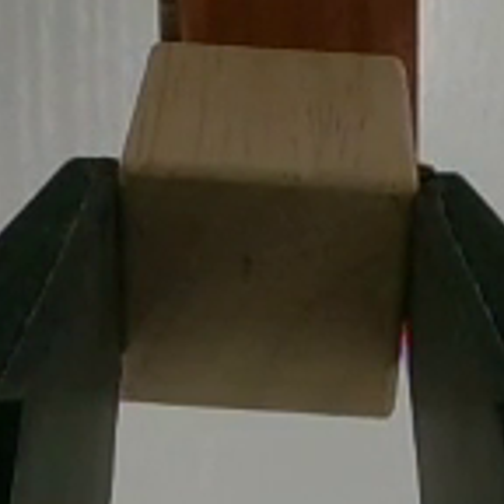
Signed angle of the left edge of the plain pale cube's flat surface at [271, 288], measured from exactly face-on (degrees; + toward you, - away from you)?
-2

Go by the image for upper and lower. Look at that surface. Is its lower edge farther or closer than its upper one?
farther

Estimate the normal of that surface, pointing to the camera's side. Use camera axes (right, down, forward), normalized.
(-0.05, 0.56, -0.83)

